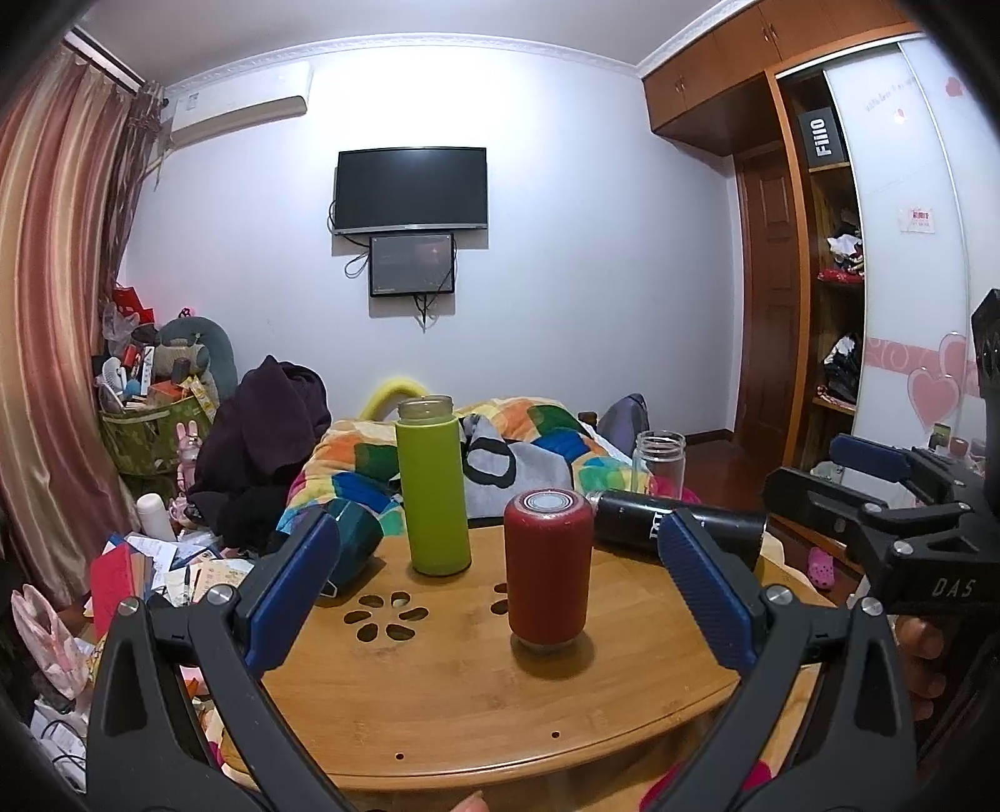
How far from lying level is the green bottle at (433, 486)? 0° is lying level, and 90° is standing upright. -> 88°
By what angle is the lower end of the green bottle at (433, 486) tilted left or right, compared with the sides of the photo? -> 4° right
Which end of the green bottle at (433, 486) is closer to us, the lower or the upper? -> upper
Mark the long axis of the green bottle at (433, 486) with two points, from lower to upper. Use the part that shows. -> (441, 577) and (427, 395)
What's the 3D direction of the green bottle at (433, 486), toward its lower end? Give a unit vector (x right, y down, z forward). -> (0.02, 0.99, 0.16)
